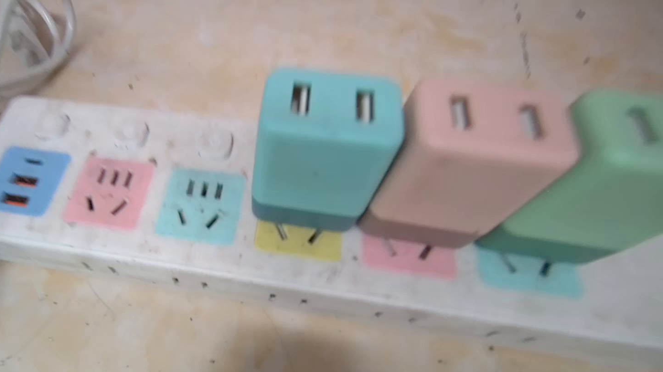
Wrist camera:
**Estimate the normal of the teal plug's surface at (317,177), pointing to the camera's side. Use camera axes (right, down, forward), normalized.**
[-0.02, 0.77, -0.63]

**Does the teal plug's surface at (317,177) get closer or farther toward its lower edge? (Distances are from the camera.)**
farther

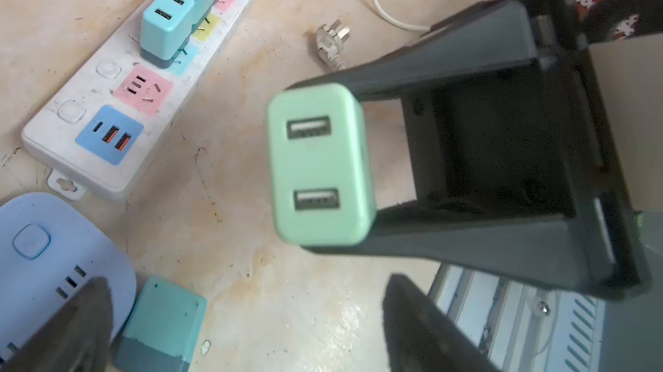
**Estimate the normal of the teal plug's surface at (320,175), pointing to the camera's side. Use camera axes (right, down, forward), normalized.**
[-0.19, 0.07, -0.98]

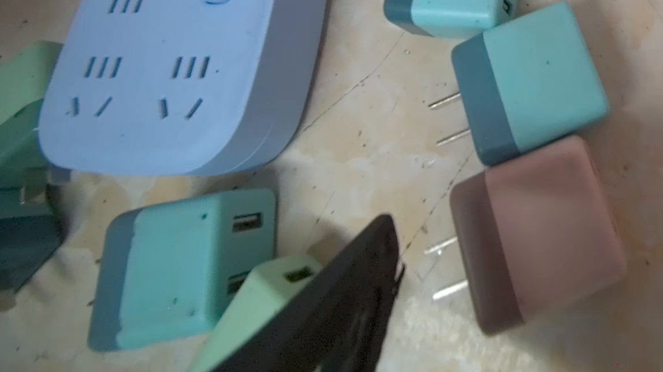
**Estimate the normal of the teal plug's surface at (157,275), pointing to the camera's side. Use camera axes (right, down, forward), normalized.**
[-0.59, 0.02, -0.81]

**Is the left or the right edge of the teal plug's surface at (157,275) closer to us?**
the right edge

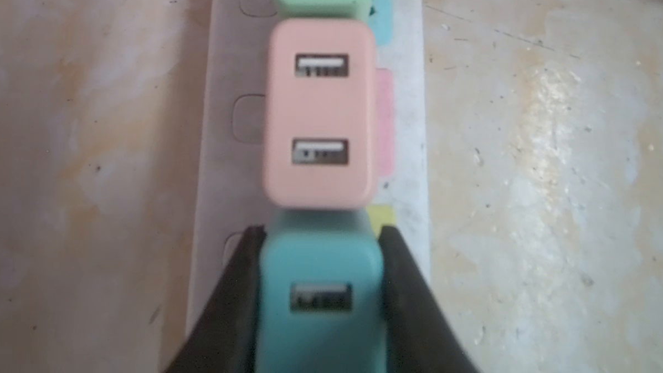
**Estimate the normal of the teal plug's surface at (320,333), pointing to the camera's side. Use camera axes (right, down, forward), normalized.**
[0.04, 0.21, -0.98]

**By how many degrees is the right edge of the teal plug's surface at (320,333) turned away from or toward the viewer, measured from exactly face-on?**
1° away from the viewer

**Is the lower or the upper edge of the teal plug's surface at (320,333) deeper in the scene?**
the lower edge

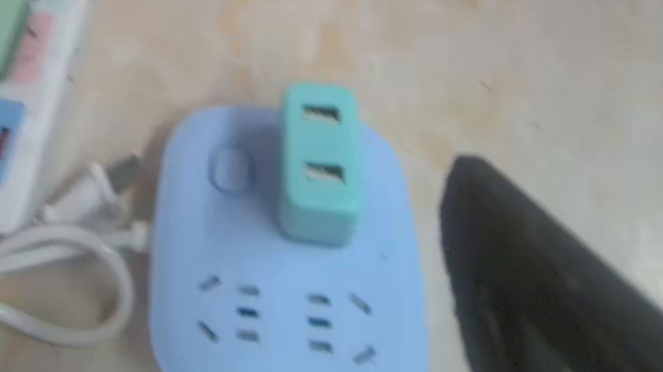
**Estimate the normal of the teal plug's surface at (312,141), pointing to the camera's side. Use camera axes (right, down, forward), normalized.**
[0.02, -0.19, -0.98]

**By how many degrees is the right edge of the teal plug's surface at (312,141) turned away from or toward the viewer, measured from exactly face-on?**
0°

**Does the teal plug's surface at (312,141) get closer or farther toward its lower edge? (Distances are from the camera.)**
closer

